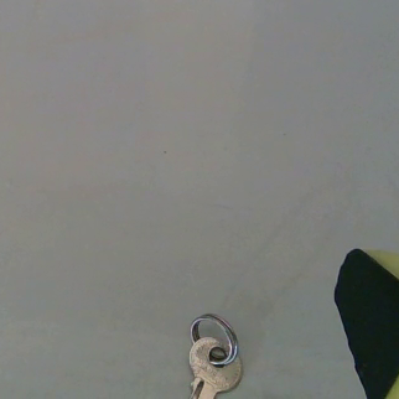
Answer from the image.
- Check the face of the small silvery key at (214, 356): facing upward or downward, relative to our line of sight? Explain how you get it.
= Normal (right, down, forward): x=0.02, y=-0.48, z=-0.88
Result: upward
